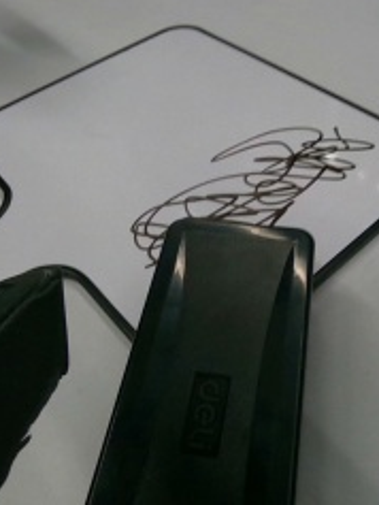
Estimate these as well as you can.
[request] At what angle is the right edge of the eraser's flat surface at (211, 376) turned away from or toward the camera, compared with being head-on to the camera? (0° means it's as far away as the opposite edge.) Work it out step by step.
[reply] Normal (right, down, forward): [-0.16, -0.58, -0.80]
Result: 8 degrees toward the camera
